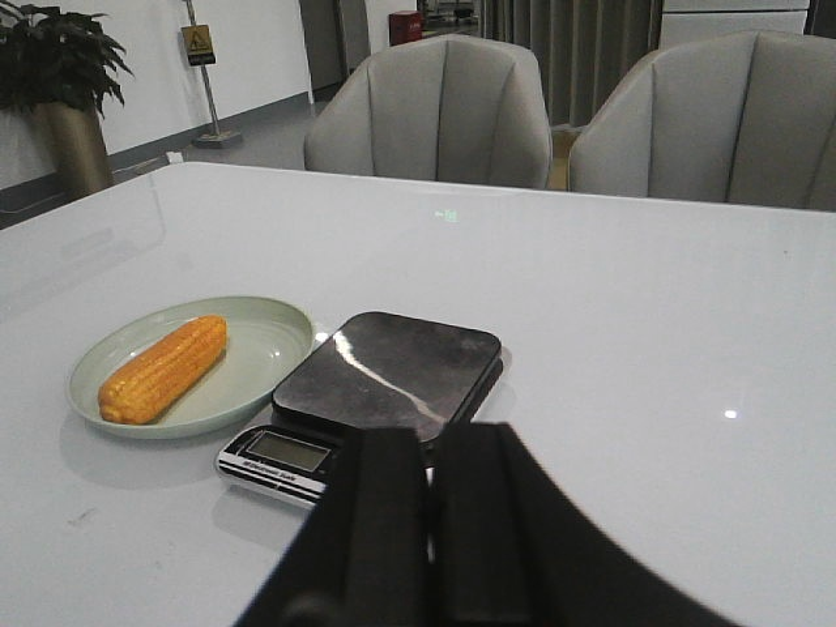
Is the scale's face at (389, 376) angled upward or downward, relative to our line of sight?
upward
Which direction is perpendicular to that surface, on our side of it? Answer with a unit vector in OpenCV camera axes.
[-0.06, -0.86, -0.50]
